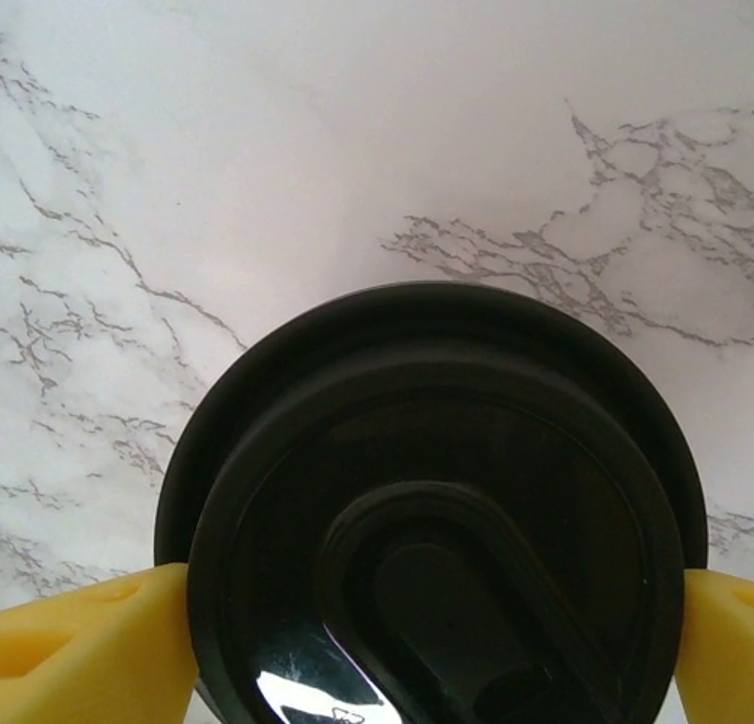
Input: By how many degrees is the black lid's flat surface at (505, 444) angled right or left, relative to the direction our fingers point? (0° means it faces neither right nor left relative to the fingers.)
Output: Left by 1 degree.
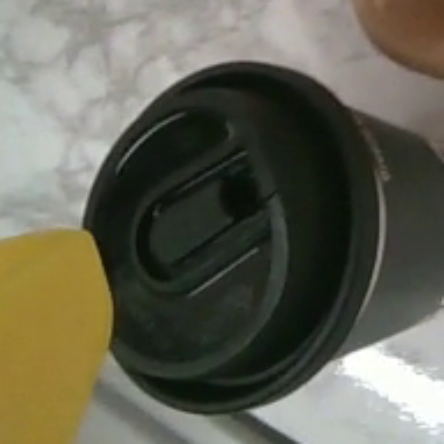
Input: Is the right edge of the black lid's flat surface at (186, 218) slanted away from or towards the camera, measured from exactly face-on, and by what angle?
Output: Towards the camera by 43 degrees.
